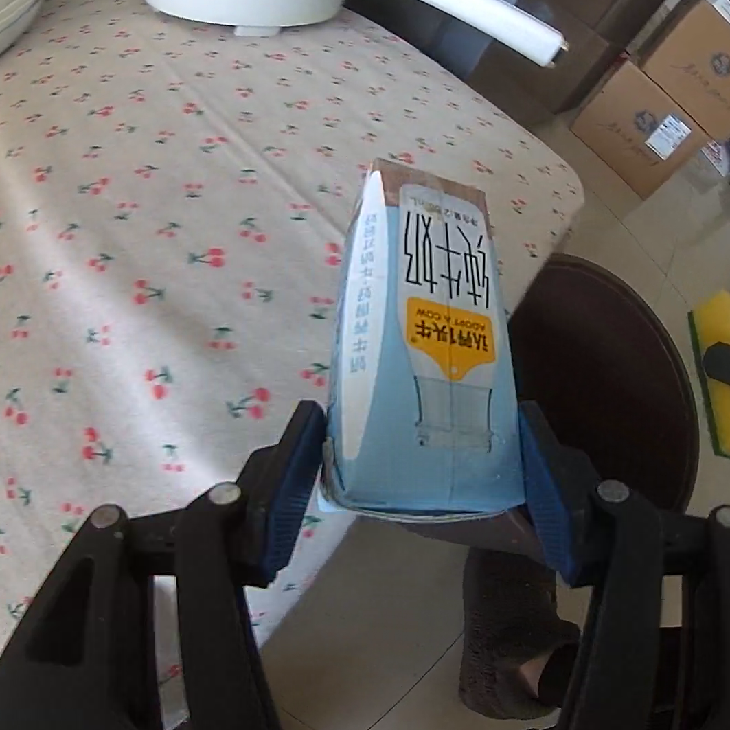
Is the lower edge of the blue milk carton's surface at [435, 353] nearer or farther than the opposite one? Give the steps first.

Normal (right, down, forward): [0.15, -0.34, -0.93]
Result: nearer

